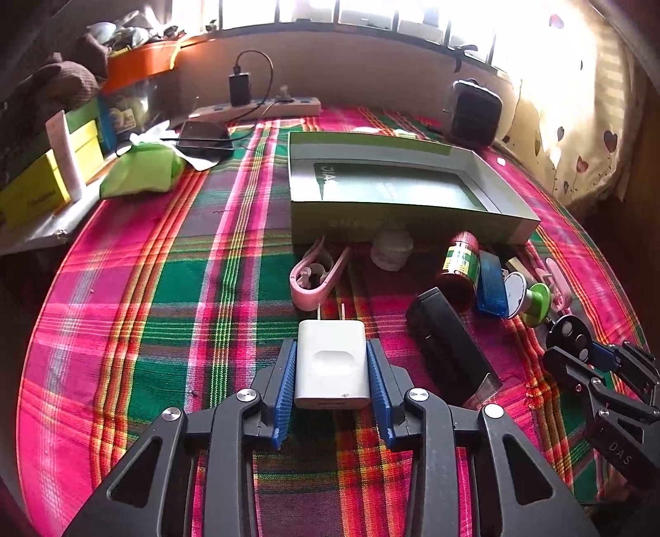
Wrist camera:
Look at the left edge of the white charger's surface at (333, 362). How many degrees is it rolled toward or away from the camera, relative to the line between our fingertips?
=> 0°
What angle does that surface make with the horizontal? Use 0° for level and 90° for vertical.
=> 4°
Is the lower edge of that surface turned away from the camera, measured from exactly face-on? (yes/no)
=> No
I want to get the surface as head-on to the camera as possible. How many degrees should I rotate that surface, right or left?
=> Turn it left by 2°
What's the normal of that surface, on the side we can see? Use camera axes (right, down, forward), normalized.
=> [0.02, -0.69, -0.72]
